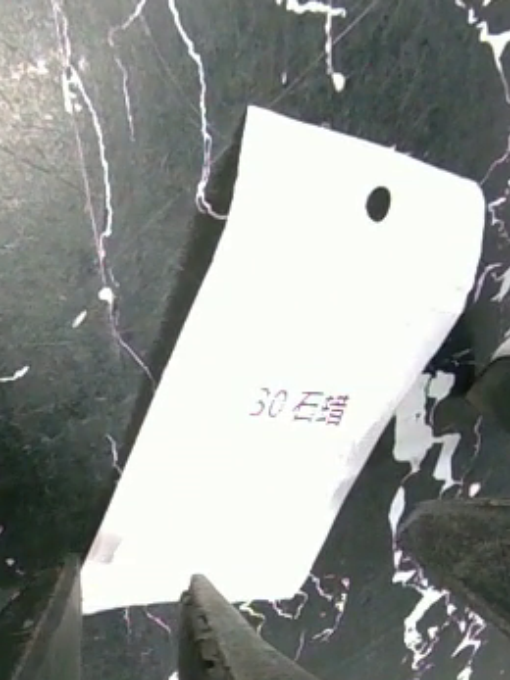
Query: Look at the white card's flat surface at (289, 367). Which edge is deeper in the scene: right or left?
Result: Right
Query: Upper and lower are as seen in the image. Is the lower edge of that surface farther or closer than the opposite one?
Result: Farther
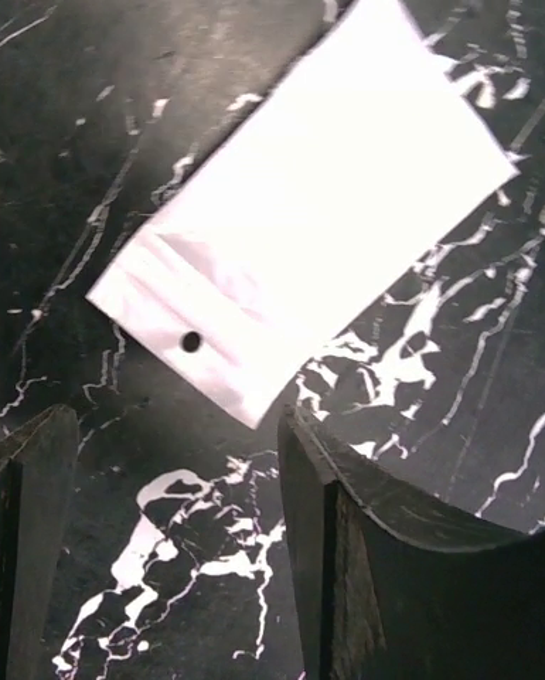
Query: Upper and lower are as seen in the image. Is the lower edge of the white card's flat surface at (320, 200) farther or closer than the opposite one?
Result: Farther
